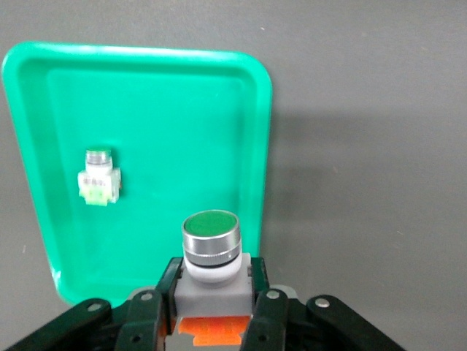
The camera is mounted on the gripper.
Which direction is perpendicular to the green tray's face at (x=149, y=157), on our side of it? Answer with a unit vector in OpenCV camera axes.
x=-0.02, y=0.37, z=-0.93

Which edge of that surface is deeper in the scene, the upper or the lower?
The lower edge

